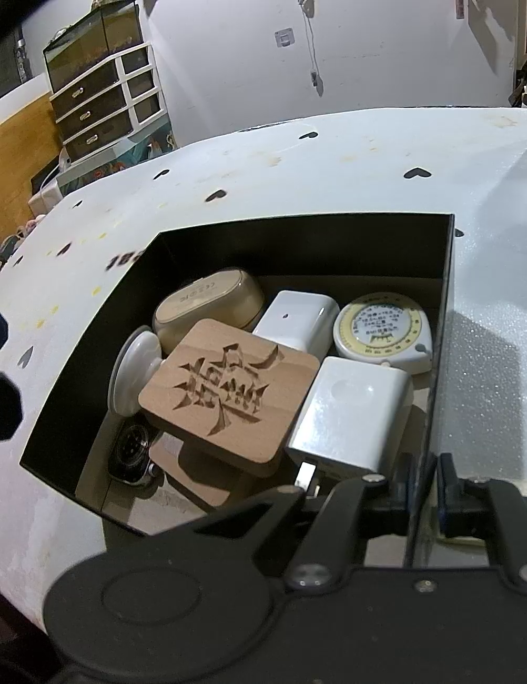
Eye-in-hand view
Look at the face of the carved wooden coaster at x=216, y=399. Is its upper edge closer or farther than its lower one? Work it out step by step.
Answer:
Normal (right, down, forward): x=-0.05, y=-0.69, z=-0.72
Result: Farther.
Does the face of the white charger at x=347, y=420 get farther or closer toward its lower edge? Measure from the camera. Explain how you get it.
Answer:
Normal (right, down, forward): x=-0.35, y=-0.64, z=-0.68
Result: Closer.
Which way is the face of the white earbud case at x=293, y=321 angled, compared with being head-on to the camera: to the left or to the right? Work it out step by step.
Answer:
Normal (right, down, forward): x=-0.34, y=-0.64, z=-0.69
Result: Left.
